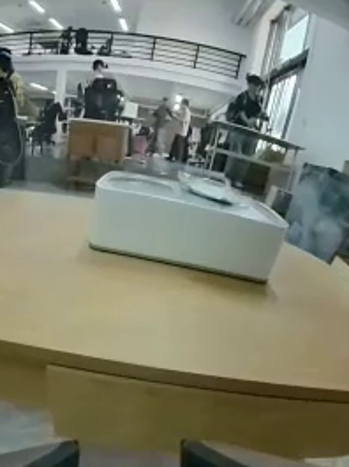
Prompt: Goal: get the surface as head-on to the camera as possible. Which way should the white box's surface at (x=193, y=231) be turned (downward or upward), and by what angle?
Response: turn it upward by 16 deg

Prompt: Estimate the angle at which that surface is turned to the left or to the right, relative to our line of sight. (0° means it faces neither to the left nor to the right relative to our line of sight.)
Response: to the right by 6 deg

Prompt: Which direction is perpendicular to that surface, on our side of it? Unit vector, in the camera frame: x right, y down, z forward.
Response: [0.03, 0.28, -0.96]

